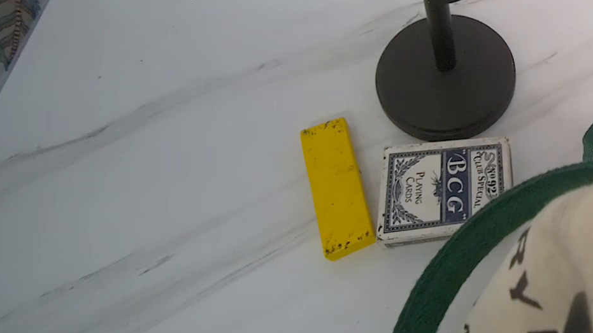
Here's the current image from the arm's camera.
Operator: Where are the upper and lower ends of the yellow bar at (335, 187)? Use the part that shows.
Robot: (323, 121) and (348, 255)
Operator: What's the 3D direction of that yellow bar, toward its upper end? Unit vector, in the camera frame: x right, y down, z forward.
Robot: [-0.17, -0.89, 0.43]
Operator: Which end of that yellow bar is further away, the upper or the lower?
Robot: the upper end
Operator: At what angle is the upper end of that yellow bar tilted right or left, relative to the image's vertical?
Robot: 11° left
